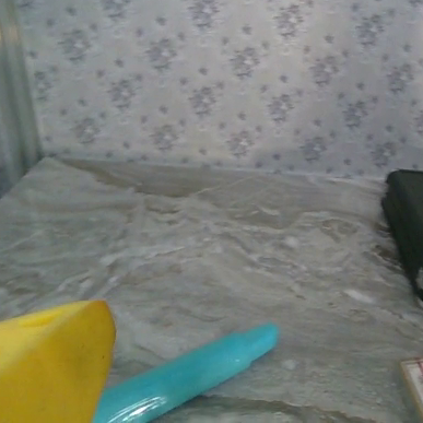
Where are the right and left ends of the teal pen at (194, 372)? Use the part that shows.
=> (279, 332) and (93, 420)
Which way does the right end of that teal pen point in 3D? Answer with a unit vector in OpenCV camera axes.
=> x=0.89, y=-0.20, z=0.41
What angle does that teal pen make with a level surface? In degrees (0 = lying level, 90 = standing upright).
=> 4 degrees.
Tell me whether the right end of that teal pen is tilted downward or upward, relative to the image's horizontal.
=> Upward.
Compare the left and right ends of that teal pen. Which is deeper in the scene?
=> The right end.
